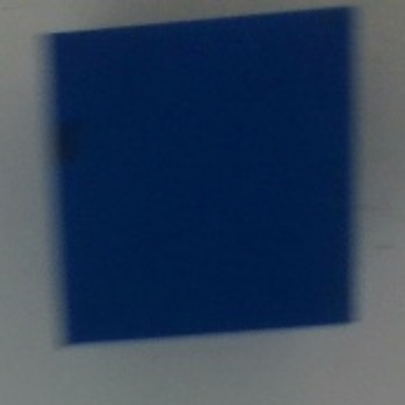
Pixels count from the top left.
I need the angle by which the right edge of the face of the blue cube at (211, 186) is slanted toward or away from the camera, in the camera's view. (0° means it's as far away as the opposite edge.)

Away from the camera by 2 deg

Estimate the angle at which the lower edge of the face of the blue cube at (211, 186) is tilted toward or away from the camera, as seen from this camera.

Toward the camera by 6 deg

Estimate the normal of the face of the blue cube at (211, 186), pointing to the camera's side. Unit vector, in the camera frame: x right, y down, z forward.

[0.03, -0.08, -1.00]

